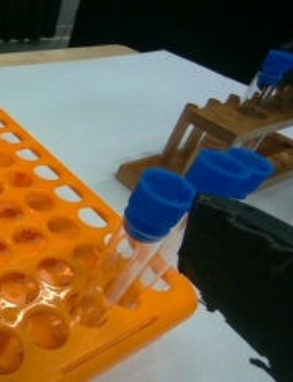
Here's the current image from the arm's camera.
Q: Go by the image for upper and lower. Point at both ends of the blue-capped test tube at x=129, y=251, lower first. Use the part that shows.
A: x=82, y=324 and x=176, y=174
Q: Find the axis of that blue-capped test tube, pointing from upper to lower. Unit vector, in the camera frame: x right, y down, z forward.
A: [-0.36, 0.70, 0.62]
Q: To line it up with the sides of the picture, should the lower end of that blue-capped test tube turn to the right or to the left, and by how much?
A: turn it 32° right
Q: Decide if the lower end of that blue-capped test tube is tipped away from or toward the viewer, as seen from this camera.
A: away
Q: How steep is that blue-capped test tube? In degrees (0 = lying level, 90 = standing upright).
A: 84°
